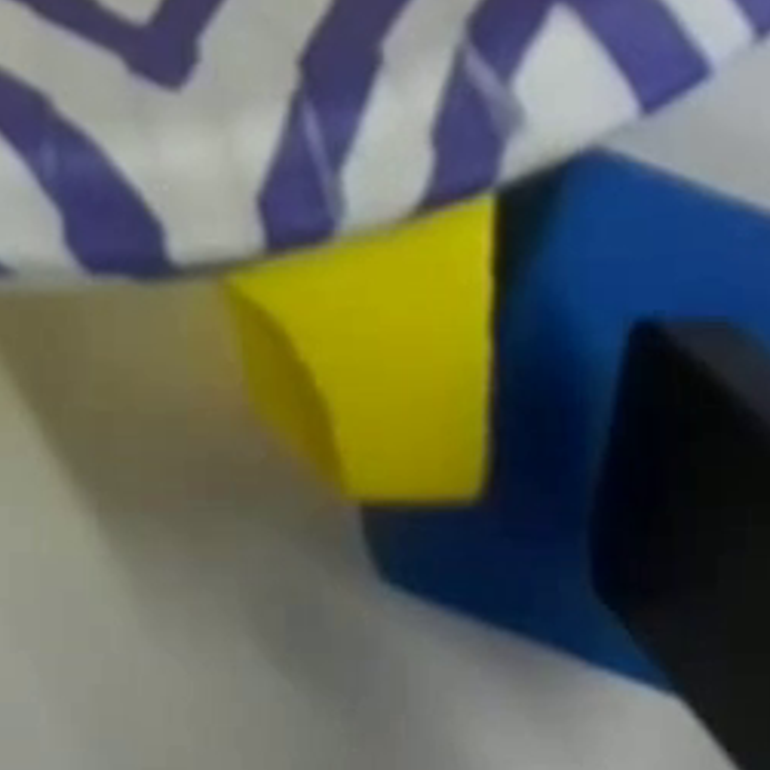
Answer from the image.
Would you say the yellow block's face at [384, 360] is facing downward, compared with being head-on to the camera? Yes.
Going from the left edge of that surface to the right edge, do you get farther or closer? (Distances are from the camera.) Farther.
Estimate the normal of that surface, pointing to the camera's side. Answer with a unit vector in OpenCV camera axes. x=0.35, y=0.36, z=-0.87
